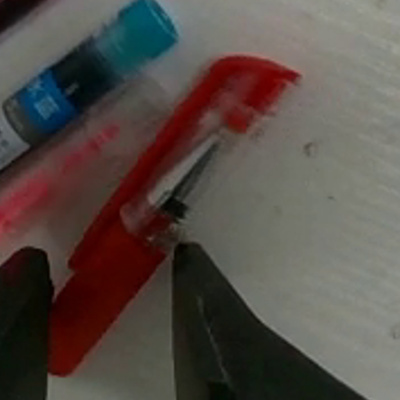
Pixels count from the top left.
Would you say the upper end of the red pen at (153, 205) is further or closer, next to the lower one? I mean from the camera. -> Closer.
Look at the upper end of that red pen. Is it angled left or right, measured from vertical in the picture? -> Right.
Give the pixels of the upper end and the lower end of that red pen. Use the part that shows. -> (263, 49) and (40, 364)
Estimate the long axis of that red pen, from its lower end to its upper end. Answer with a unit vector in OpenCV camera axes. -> (0.56, -0.78, -0.29)
